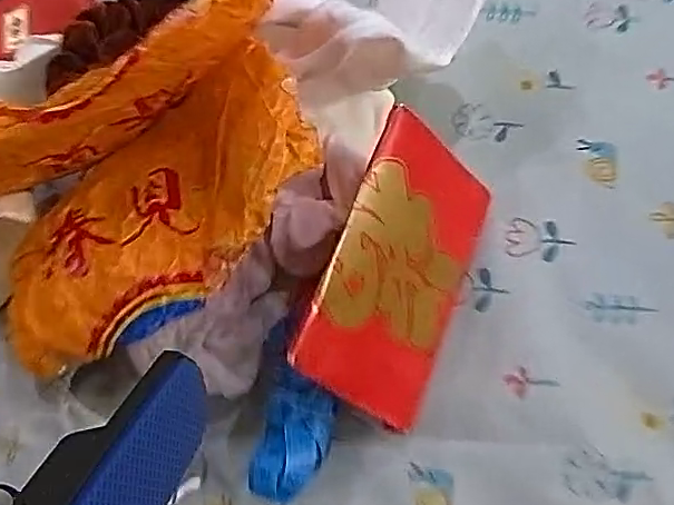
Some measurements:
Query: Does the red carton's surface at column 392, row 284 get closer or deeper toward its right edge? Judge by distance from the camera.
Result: Deeper
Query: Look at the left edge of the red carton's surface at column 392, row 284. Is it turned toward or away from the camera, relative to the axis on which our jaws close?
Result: Toward
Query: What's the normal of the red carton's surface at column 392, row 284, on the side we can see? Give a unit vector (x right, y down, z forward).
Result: (0.61, 0.00, -0.79)
